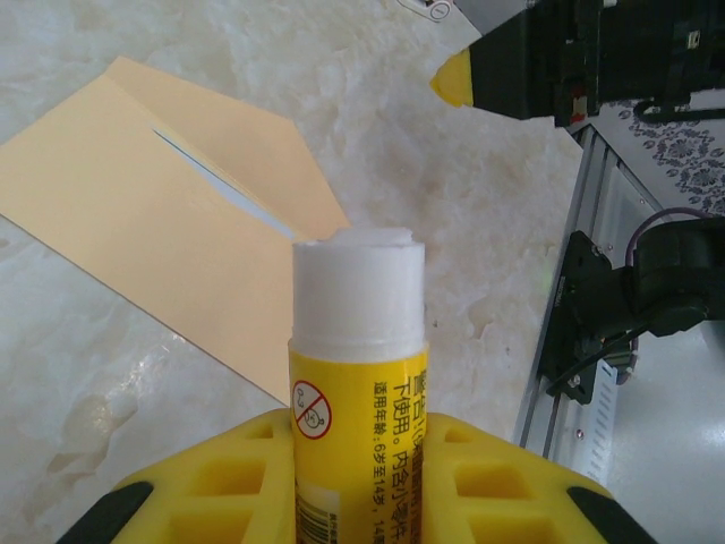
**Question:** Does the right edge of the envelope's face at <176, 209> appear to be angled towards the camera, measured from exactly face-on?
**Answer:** no

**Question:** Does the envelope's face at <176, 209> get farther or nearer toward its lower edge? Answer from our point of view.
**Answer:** nearer

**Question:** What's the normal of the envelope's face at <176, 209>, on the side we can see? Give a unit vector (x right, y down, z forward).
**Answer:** [0.53, -0.30, -0.79]

